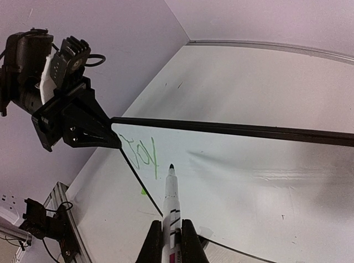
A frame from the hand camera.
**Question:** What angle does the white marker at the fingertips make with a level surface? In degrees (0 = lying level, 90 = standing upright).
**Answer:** 25°

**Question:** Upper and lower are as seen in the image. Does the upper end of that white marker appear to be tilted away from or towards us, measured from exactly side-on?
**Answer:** away

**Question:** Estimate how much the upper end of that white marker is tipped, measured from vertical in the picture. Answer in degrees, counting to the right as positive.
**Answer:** 0

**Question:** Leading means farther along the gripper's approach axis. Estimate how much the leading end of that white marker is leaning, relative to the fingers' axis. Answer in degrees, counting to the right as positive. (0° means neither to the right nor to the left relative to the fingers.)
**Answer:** 0

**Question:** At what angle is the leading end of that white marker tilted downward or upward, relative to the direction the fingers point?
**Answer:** 5° down

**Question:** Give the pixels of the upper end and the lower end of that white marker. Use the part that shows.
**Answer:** (171, 164) and (172, 262)

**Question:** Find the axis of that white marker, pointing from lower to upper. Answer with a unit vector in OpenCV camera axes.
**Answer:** x=-0.03, y=-0.37, z=0.93

